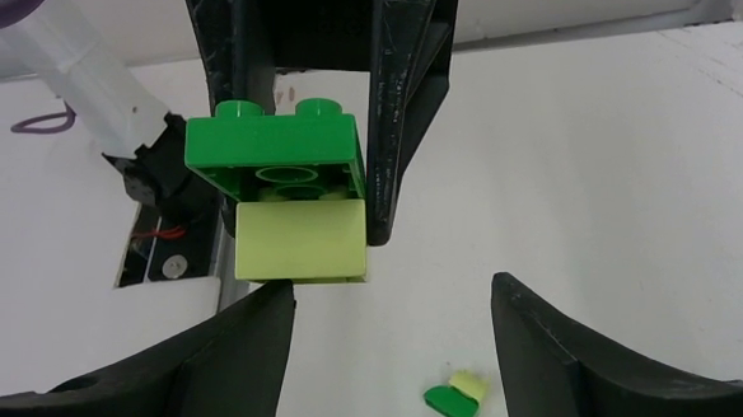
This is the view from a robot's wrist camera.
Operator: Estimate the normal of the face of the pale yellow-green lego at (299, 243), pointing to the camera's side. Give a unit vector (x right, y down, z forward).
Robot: x=-0.09, y=-0.07, z=-0.99
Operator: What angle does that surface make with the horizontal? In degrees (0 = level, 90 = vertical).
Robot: 31°.
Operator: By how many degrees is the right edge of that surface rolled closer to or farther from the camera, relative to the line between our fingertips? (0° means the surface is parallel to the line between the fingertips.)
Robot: 0°.
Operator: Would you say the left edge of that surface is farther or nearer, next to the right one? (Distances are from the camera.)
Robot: Farther.
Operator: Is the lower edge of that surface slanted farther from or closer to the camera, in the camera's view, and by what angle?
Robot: 0°.
